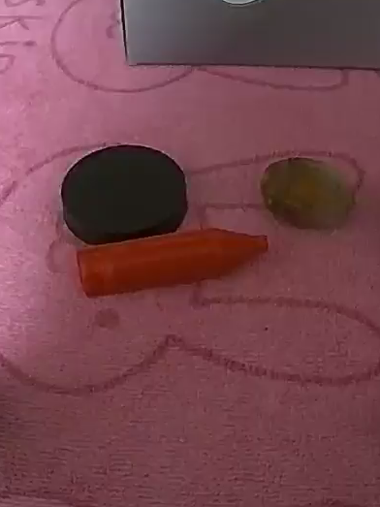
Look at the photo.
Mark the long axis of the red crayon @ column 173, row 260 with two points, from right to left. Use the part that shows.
column 268, row 243 and column 77, row 276
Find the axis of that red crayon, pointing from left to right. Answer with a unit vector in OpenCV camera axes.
[0.97, -0.17, 0.16]
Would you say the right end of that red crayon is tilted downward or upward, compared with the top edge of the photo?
Upward
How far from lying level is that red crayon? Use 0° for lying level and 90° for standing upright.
2°
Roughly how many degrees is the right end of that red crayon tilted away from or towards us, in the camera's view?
Away from us by 8°
